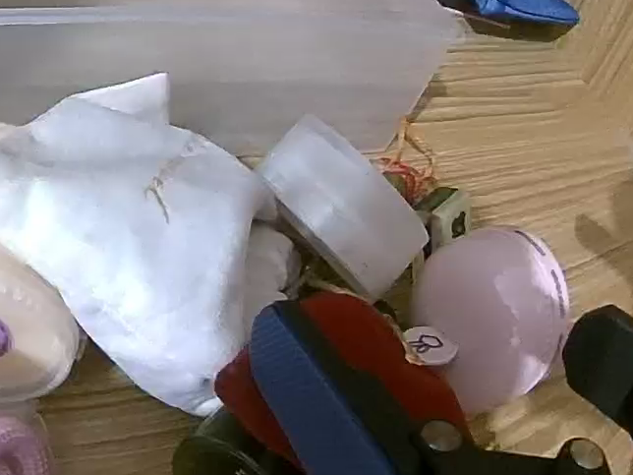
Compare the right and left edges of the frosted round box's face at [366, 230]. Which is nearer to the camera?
The left edge.
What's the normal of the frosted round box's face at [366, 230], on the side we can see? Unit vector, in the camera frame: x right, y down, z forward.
x=0.30, y=0.00, z=-0.95
